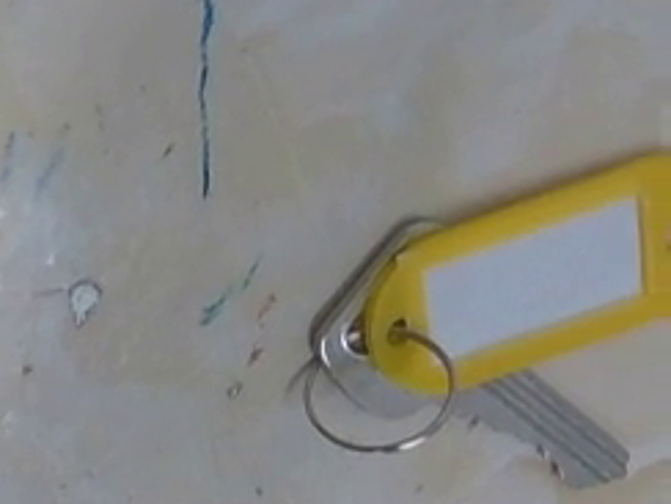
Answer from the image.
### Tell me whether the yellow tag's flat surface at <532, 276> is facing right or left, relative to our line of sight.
right

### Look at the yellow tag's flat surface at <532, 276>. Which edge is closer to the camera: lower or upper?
the upper edge

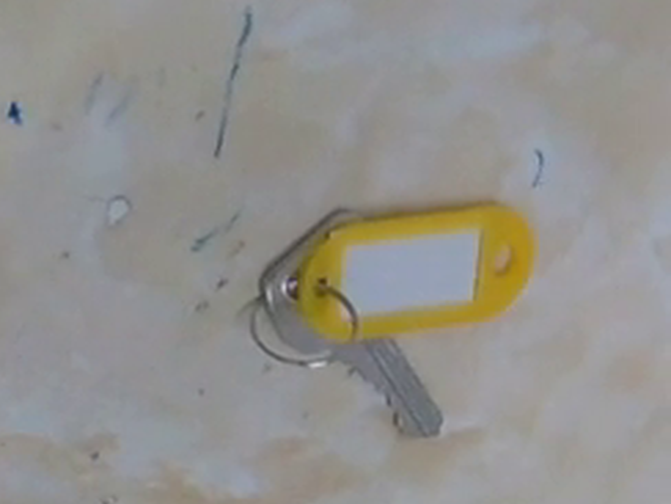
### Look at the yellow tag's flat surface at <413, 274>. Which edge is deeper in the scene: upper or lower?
the lower edge

